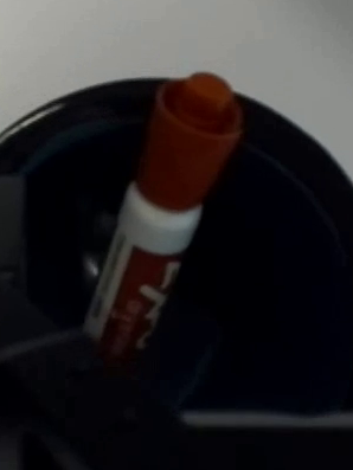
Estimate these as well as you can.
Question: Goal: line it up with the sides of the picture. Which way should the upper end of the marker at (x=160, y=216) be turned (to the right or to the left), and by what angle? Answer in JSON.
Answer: {"turn": "left", "degrees": 22}

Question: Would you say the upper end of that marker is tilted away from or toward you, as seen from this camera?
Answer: toward

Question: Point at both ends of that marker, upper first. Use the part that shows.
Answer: (x=217, y=76) and (x=101, y=359)

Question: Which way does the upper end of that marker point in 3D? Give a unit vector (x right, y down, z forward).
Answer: (0.31, -0.70, -0.64)

